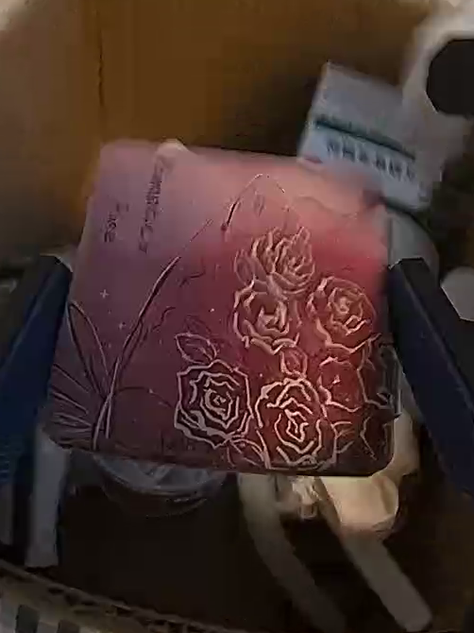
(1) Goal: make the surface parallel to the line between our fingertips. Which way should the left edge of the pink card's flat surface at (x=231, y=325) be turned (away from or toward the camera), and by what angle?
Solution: turn it 1 degree toward the camera
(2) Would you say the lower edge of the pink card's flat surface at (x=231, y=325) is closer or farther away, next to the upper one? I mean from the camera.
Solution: closer
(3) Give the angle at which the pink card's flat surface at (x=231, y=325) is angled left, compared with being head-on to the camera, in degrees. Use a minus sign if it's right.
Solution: 0
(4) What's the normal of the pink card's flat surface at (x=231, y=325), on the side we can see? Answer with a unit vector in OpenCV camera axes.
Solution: [0.01, -0.25, -0.97]
